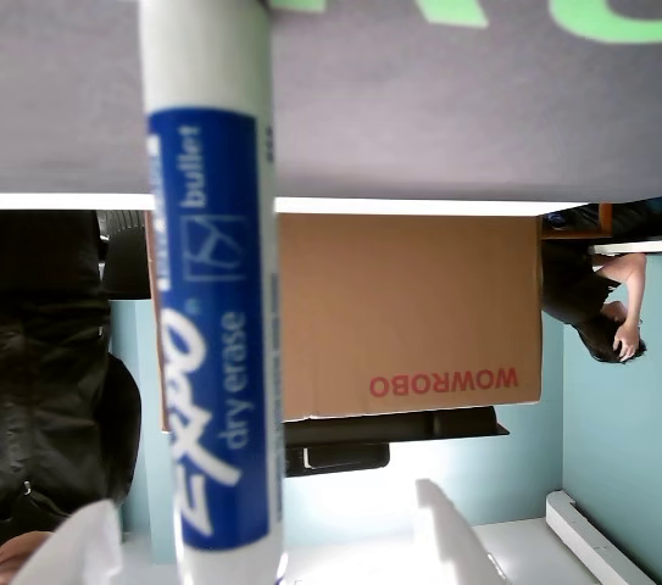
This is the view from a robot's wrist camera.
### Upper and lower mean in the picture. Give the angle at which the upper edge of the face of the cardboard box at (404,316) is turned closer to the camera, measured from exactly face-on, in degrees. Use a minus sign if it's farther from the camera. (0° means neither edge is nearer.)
9

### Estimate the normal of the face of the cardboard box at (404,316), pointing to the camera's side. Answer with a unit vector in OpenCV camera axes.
[0.03, 0.11, -0.99]

